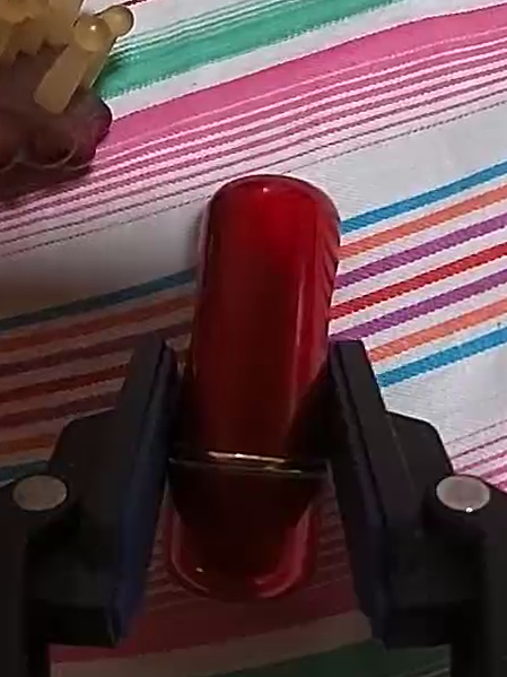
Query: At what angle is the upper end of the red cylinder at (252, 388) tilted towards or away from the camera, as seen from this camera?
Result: 3 degrees away
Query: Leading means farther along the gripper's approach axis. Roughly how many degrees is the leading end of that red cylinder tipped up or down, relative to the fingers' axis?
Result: 55 degrees up
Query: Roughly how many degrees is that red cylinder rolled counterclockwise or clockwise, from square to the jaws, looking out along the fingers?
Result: 7 degrees clockwise
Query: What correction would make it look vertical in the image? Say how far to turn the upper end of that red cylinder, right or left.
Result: Turn it 6 degrees left
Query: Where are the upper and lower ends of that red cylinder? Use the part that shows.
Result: (274, 176) and (230, 598)
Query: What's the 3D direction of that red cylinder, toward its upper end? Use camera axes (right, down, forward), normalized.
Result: (0.10, -0.99, 0.12)
